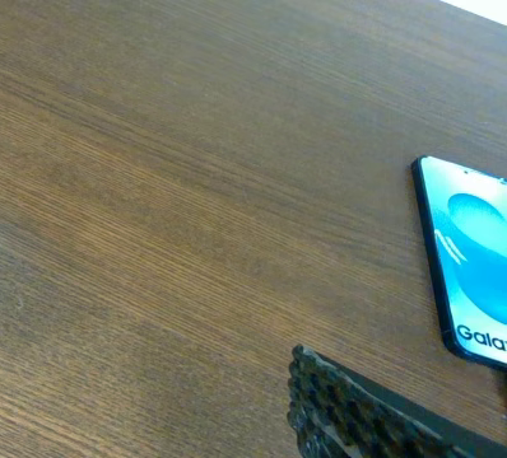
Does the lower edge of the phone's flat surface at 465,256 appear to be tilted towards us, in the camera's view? yes
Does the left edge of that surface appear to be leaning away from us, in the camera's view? no
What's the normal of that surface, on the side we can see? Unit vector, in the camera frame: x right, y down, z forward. [0.44, -0.51, -0.74]
